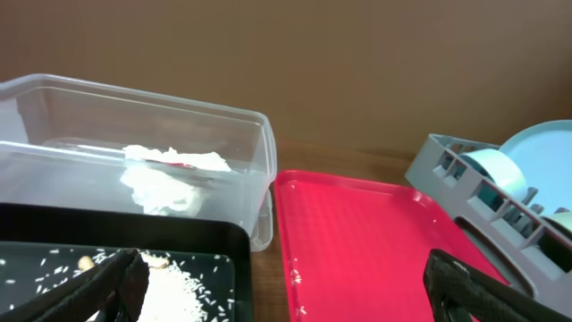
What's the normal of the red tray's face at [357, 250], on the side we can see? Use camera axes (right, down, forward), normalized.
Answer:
(0.24, -0.85, -0.48)
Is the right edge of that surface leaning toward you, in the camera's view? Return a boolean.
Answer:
False
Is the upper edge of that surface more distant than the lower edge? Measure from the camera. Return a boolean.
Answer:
True
